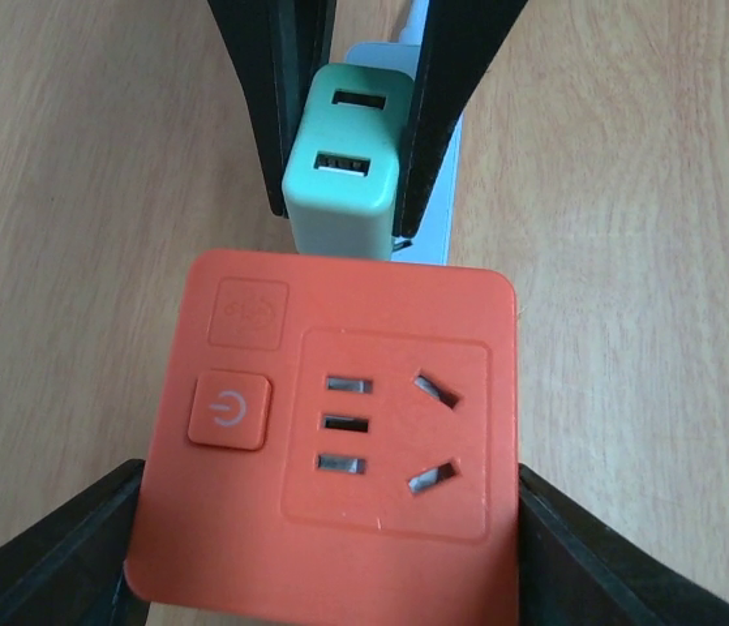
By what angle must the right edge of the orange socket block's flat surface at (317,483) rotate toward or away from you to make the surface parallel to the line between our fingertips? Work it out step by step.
Normal (right, down, forward): (0.02, -0.35, -0.94)
Line between the fingertips: (1.00, 0.01, 0.07)
Result: Turn it away from me by 3°
